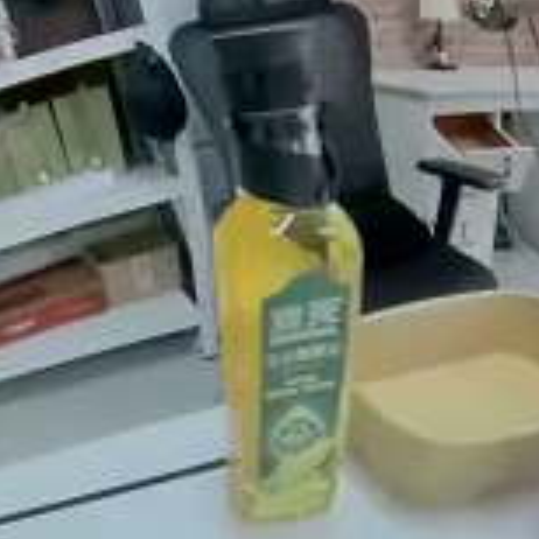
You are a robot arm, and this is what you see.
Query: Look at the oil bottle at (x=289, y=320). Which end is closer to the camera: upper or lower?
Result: The upper end.
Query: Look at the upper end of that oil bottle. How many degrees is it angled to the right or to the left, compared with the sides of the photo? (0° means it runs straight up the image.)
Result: 0°.
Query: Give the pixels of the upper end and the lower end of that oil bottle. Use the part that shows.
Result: (x=276, y=106) and (x=278, y=522)
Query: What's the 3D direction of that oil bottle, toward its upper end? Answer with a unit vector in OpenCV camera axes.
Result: x=-0.04, y=-0.95, z=-0.32
